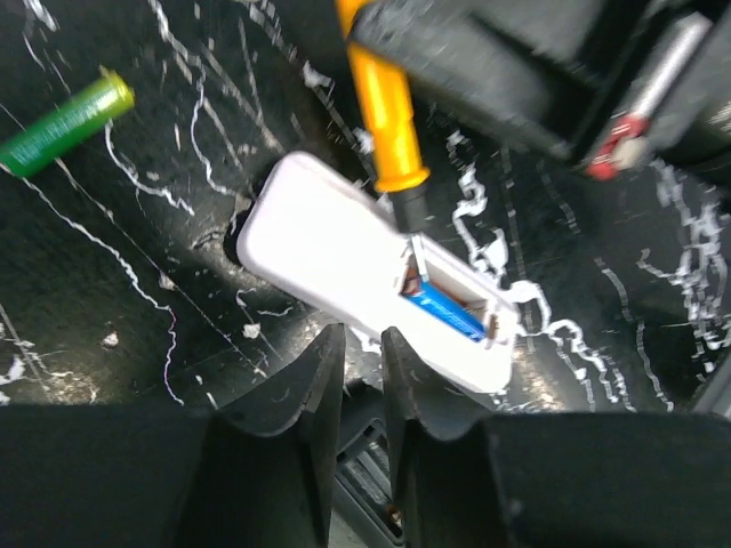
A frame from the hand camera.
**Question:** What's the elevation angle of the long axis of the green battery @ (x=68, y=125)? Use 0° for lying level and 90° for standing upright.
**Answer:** 2 degrees

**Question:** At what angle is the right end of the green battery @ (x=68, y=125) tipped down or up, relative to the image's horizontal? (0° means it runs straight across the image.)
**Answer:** Up by 35 degrees

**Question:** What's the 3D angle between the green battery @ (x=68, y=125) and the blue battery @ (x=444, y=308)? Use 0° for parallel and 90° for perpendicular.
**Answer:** 73 degrees

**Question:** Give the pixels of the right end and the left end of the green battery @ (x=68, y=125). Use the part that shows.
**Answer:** (x=126, y=84) and (x=6, y=169)

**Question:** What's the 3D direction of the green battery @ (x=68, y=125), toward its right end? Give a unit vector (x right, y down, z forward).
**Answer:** [0.70, -0.68, 0.23]

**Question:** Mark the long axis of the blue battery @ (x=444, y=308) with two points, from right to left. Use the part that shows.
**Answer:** (x=485, y=337) and (x=404, y=281)

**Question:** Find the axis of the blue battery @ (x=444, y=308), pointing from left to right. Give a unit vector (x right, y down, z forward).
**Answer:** [0.74, 0.49, 0.46]

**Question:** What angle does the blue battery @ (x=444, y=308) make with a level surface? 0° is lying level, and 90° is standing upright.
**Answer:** 3 degrees

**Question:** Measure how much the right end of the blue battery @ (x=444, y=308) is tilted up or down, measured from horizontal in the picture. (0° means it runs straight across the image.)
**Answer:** Down by 34 degrees

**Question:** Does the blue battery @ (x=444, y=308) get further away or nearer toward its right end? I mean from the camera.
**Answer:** Further away

